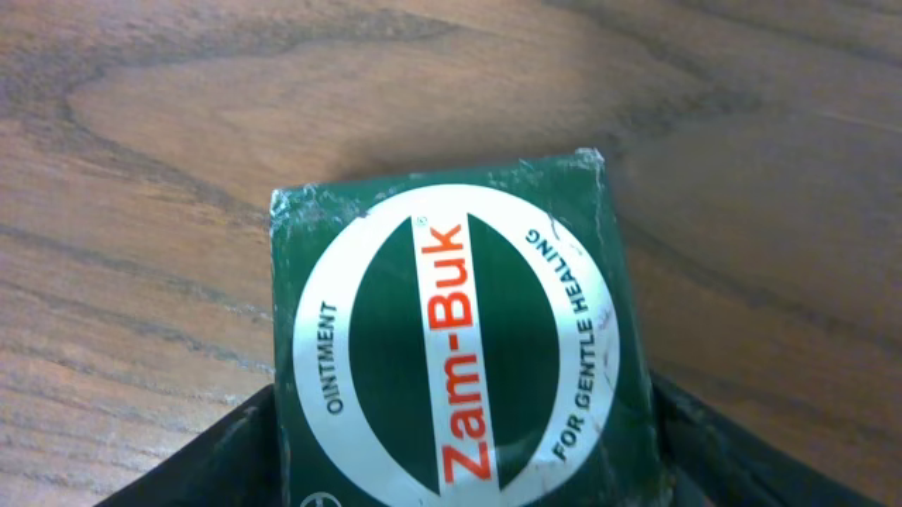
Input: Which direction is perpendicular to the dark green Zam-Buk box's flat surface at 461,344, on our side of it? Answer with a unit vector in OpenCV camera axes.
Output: x=0.01, y=-0.18, z=-0.98
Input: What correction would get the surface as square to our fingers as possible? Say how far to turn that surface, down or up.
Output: Turn it down by 35 degrees.
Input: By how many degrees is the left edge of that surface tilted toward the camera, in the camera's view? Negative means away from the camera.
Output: 2
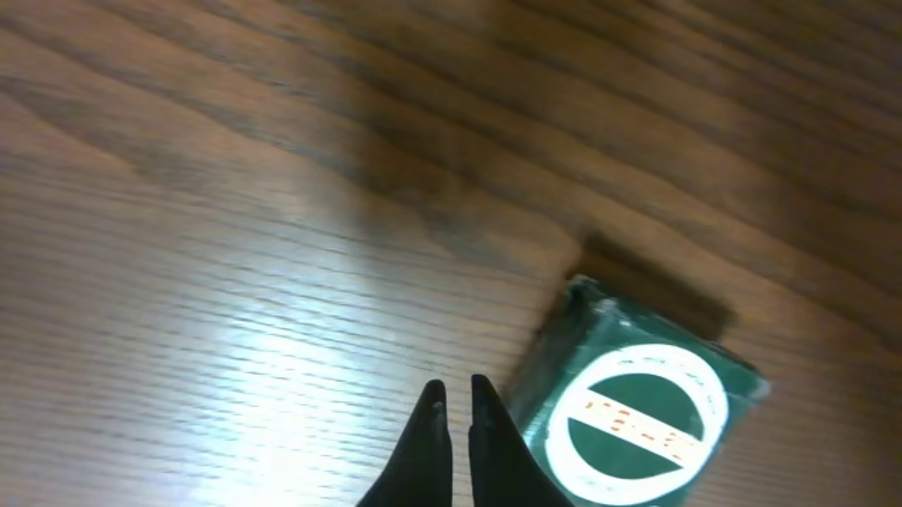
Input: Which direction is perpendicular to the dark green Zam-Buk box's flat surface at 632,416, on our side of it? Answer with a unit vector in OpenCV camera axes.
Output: x=0.11, y=0.20, z=-0.97
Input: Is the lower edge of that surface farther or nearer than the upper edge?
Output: Farther.
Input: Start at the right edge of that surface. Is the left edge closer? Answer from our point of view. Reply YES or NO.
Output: YES
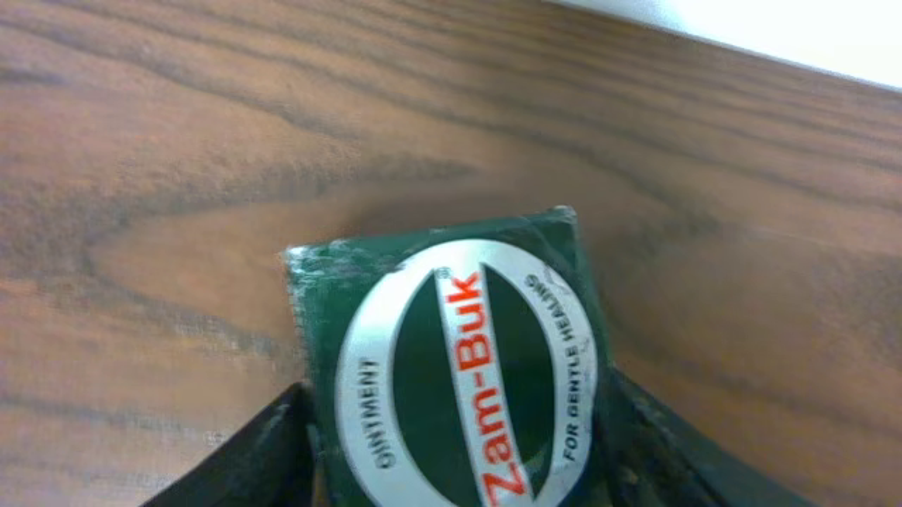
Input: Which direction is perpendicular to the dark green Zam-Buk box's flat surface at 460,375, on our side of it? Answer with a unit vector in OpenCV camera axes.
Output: x=0.17, y=-0.14, z=-0.98
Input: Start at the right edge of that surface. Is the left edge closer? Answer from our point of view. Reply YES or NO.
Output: YES
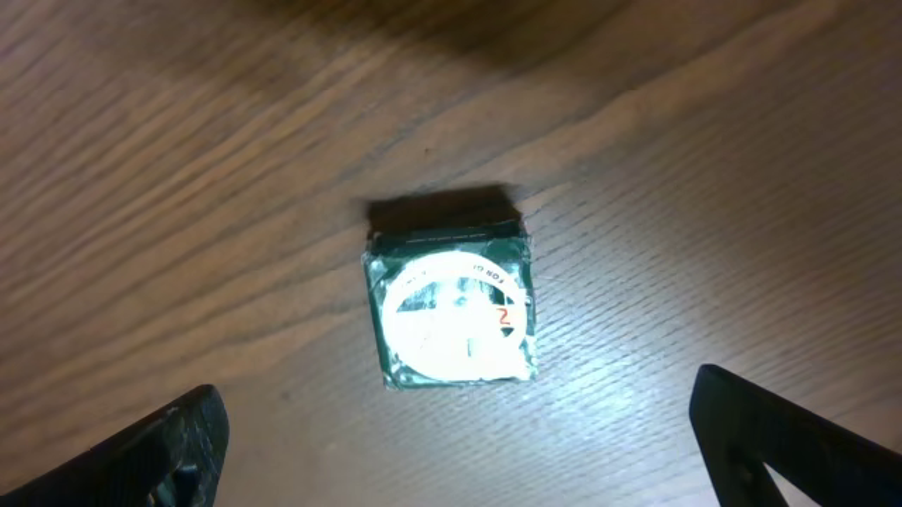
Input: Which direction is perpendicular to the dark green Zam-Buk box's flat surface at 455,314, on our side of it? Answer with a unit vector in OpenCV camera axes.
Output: x=-0.04, y=0.28, z=-0.96
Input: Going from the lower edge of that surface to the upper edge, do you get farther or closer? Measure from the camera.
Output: Closer.
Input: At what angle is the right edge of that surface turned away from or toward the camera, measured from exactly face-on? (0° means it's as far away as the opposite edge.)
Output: Toward by 2 degrees.
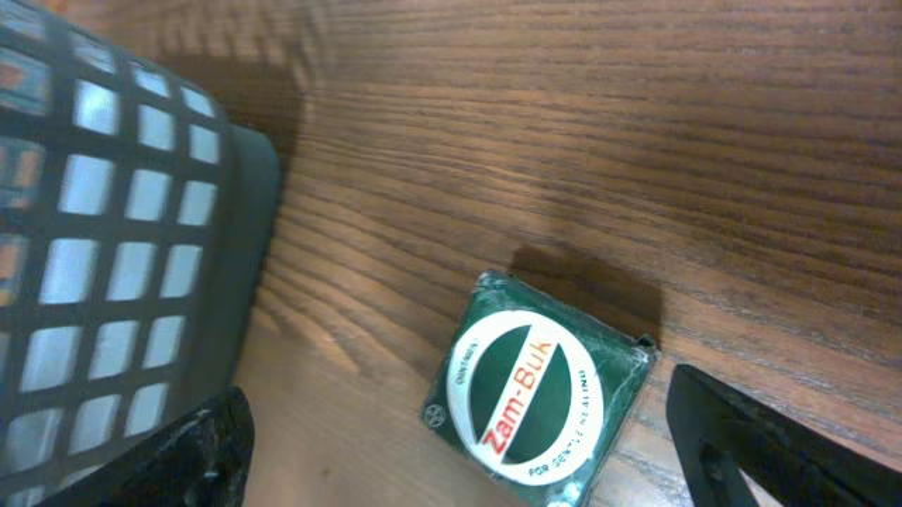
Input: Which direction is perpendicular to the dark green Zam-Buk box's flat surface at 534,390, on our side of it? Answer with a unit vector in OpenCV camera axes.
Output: x=-0.53, y=-0.09, z=-0.84
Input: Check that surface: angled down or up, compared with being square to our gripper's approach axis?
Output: Up.
